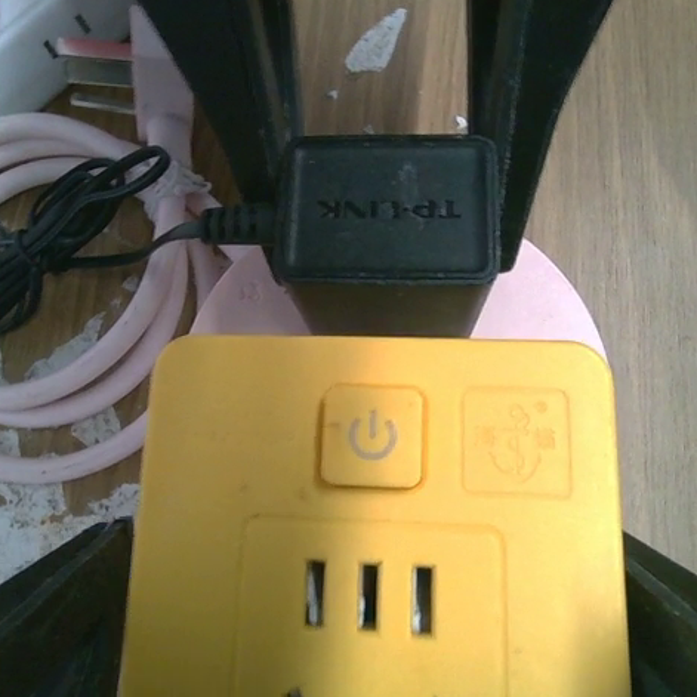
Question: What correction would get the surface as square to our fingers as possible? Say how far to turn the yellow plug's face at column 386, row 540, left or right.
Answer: turn it 6 degrees right

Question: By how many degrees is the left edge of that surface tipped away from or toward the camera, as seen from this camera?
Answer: 1 degree away

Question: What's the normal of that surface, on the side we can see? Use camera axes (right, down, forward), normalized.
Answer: x=-0.08, y=-0.26, z=-0.96

